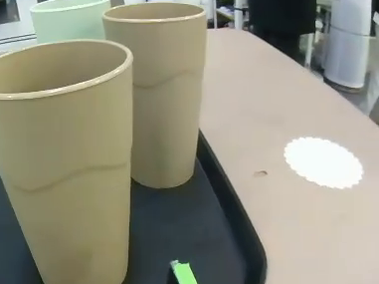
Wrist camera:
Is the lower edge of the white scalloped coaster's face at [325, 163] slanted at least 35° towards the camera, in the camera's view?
yes
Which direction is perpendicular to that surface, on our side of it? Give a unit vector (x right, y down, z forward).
x=0.05, y=-0.86, z=-0.51
